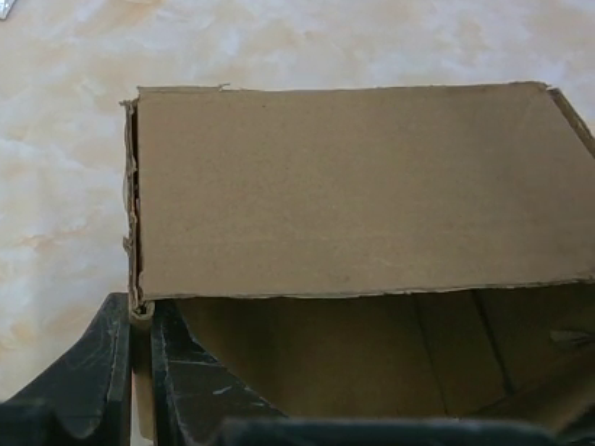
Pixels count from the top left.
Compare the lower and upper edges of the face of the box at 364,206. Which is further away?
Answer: Upper
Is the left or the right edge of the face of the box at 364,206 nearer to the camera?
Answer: Left
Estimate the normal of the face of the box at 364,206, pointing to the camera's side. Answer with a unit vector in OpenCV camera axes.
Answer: [0.19, -0.57, -0.80]
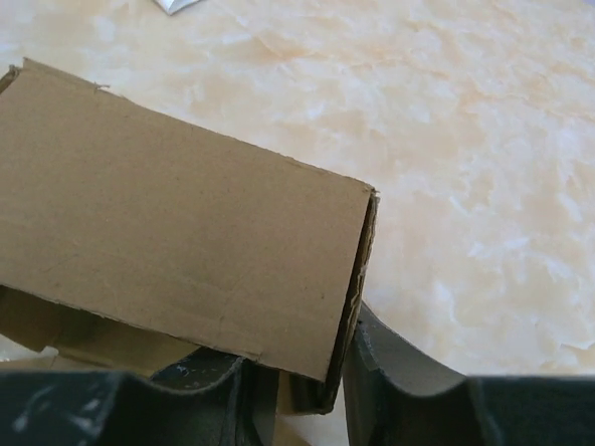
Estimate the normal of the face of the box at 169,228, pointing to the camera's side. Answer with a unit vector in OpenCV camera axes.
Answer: [0.15, -0.48, -0.87]
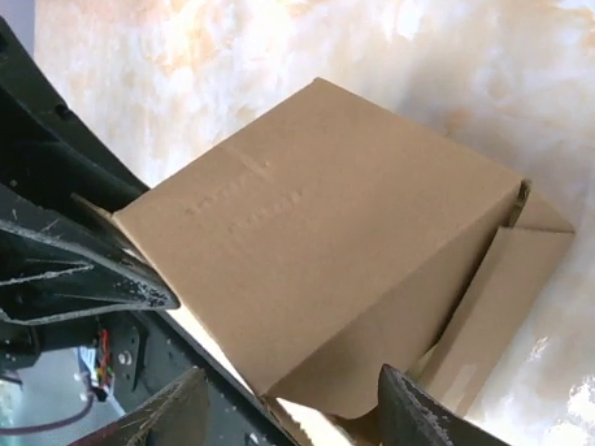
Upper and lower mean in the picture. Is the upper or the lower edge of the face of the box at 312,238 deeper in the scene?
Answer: Upper
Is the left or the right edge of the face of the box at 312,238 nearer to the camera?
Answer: Right
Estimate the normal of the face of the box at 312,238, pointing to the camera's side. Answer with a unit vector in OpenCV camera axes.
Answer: [-0.22, -0.66, -0.72]
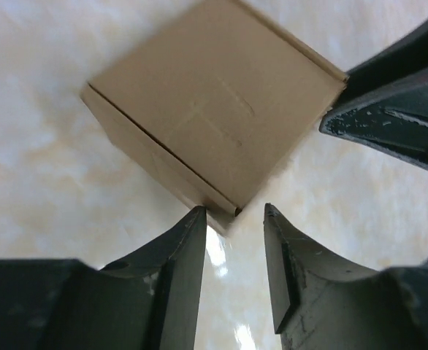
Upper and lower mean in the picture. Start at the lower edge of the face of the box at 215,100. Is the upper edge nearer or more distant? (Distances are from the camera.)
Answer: More distant
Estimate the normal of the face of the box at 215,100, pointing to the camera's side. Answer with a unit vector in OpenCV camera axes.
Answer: [0.06, -0.36, -0.93]
